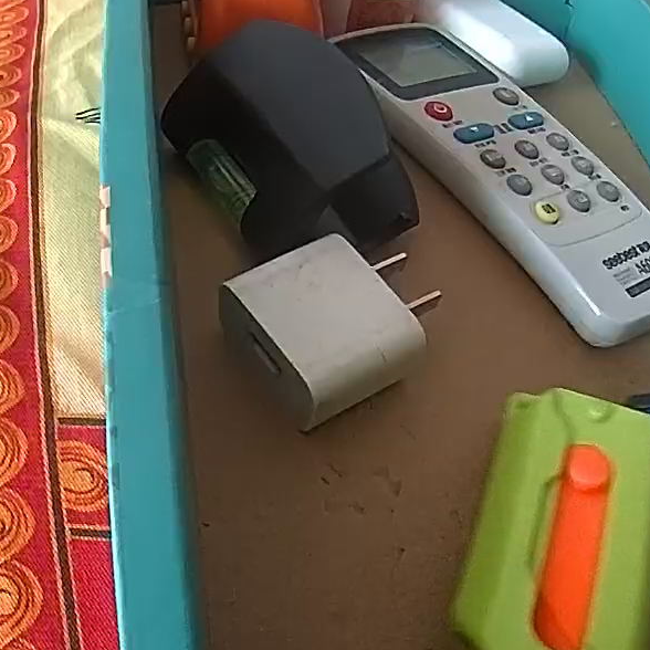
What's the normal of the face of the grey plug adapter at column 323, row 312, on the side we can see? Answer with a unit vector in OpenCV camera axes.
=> [0.16, -0.53, -0.83]
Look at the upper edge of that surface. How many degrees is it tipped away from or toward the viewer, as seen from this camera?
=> 34° away
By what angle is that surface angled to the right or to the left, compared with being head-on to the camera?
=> 11° right
